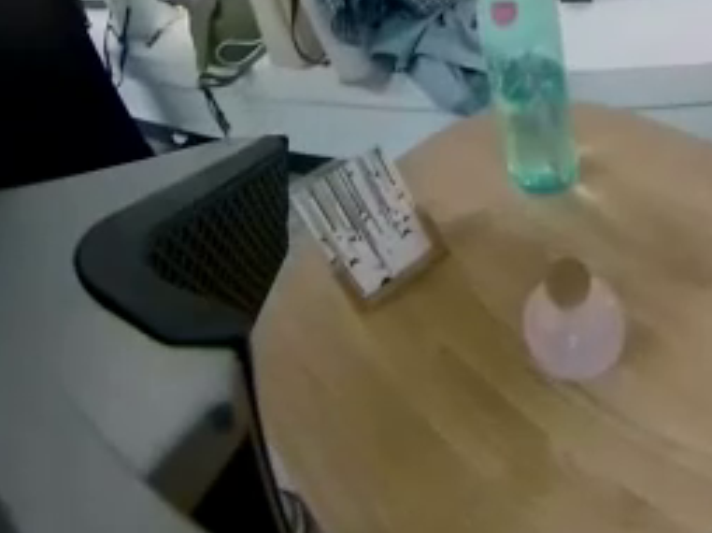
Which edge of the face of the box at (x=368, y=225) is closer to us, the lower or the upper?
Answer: Upper.
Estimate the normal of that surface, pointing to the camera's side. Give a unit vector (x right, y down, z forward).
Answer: x=0.31, y=0.47, z=-0.82
